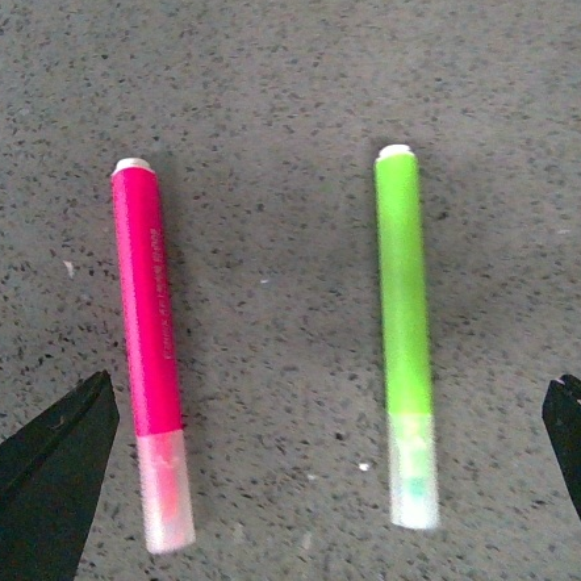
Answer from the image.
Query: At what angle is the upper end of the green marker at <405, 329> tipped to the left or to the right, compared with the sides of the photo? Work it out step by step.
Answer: Ends: upper <395, 144>; lower <415, 528>
Result: left by 3 deg
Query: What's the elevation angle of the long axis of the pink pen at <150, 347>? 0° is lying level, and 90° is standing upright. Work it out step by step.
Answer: Ends: lower <172, 550>; upper <130, 159>
Axis, upper to lower (right, down, forward): [0.16, 0.97, -0.18]
Up: [0.06, -0.20, -0.98]
Result: 0 deg
